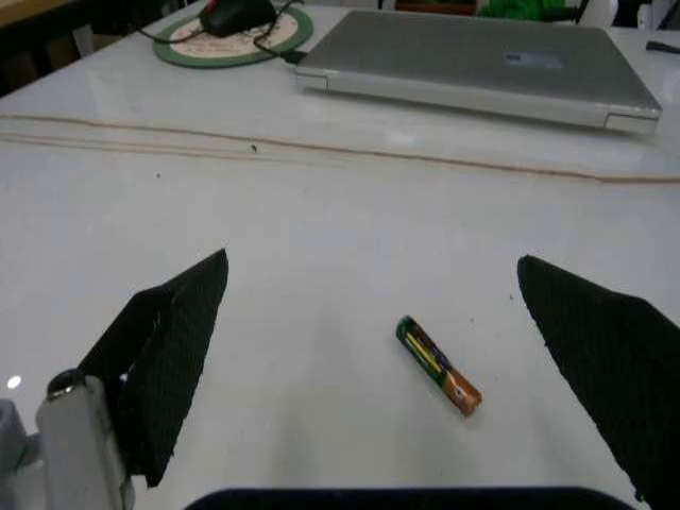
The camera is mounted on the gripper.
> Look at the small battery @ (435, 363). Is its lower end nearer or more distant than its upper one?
Nearer.
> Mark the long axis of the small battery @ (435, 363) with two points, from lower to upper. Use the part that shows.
(474, 410) and (400, 321)
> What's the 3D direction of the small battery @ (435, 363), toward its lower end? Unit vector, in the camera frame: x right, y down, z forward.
[0.59, 0.54, -0.60]
